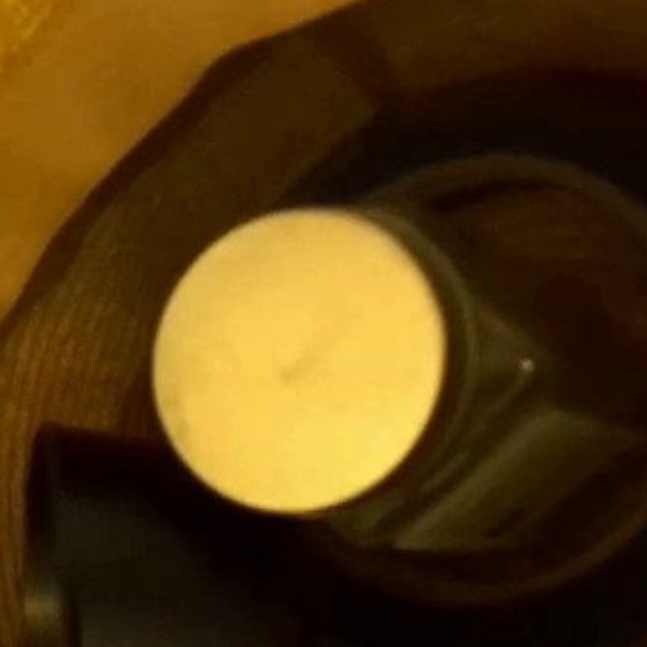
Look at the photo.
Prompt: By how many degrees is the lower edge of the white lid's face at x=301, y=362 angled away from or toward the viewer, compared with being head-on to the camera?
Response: toward the viewer by 2°

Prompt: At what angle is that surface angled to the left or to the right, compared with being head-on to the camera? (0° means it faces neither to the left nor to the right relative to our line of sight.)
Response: to the left by 21°

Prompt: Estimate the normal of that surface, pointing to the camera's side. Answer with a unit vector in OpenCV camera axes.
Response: x=-0.34, y=-0.05, z=-0.94

